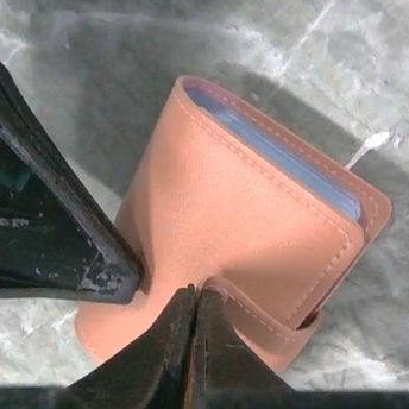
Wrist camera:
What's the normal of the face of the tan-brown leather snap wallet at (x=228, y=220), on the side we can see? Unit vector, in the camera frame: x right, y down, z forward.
x=-0.55, y=0.17, z=-0.82
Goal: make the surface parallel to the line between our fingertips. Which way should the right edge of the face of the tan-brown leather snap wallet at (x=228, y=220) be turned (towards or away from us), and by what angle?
turn it 32 degrees away from us
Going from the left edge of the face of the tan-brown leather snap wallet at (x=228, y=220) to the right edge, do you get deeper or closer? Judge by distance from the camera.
closer
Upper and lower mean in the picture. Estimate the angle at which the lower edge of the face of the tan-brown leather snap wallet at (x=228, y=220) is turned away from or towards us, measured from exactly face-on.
13 degrees away from us
